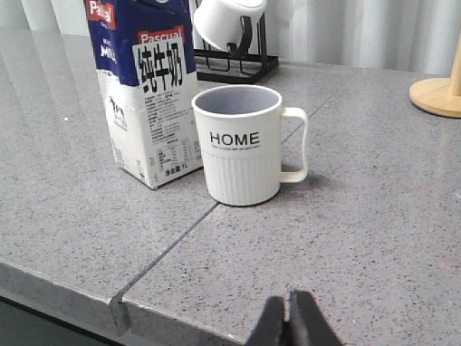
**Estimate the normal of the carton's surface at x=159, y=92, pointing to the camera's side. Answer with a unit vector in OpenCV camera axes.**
[0.62, 0.40, -0.67]

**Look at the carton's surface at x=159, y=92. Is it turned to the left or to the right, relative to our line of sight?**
To the right.

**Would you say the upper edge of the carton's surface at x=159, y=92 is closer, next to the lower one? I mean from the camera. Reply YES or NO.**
YES

